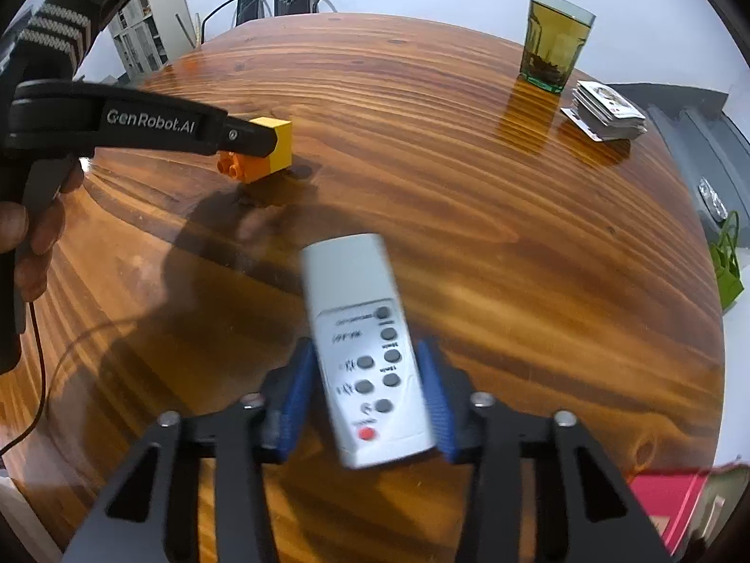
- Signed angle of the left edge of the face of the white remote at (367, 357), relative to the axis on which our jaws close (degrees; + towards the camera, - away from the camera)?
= -1
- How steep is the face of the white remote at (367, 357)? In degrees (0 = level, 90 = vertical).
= 1 deg
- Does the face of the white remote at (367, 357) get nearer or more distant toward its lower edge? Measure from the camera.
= nearer
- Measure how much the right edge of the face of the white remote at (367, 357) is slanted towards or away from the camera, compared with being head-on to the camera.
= 0 deg
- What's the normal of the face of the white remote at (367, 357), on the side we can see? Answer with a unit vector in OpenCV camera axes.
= x=0.02, y=-0.45, z=-0.89
